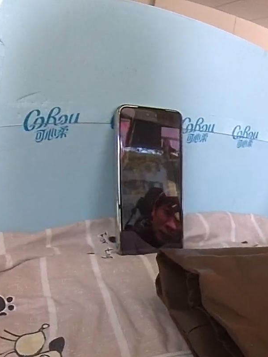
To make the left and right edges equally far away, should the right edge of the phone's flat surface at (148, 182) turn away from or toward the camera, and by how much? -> turn it 27° toward the camera
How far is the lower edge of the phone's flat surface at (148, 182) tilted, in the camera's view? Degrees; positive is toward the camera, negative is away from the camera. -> 5
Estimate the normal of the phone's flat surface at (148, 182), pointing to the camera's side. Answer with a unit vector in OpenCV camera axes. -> [0.42, -0.09, -0.90]
